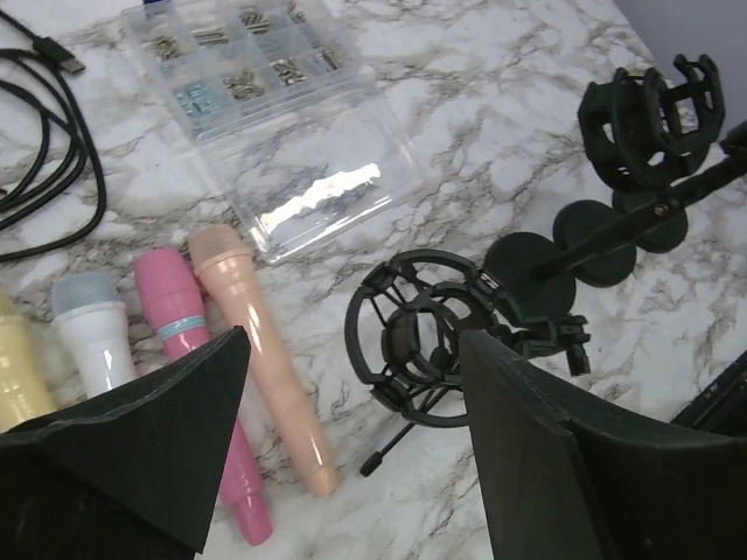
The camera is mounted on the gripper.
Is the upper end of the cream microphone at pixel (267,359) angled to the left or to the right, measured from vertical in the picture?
Left.
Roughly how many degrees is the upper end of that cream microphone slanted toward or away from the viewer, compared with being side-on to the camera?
Away by 2 degrees.
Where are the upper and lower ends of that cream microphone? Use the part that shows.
(209,227) and (328,494)
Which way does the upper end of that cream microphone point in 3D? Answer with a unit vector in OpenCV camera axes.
x=-0.43, y=-0.90, z=0.10
